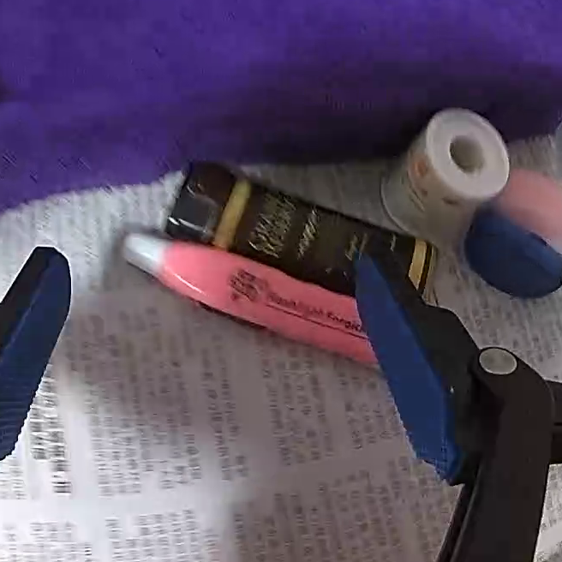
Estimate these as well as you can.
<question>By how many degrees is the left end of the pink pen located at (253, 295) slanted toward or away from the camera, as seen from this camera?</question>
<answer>Toward the camera by 2°</answer>
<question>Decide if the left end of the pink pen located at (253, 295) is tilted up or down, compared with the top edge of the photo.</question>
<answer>Up</answer>
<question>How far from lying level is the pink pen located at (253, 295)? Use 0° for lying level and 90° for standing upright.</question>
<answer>1°</answer>
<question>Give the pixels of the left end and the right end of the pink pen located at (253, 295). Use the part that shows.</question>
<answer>(122, 243) and (385, 340)</answer>
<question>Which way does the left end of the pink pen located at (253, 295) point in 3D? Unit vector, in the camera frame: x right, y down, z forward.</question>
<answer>[-0.93, -0.35, -0.07]</answer>
